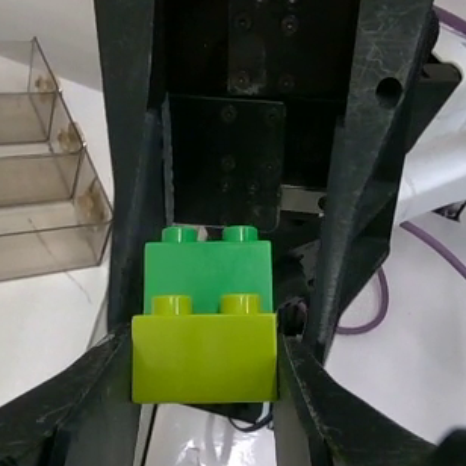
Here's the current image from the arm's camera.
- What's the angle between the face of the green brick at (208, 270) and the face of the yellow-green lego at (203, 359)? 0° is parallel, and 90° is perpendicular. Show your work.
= Normal (right, down, forward): x=0.02, y=-0.26, z=-0.96
Other normal: x=-0.03, y=-0.07, z=-1.00
Result: 11 deg.
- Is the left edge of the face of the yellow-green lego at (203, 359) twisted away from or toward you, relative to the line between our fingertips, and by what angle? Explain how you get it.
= Normal (right, down, forward): x=-0.03, y=-0.07, z=-1.00
Line between the fingertips: x=1.00, y=0.01, z=0.00
Result: 2 deg away.
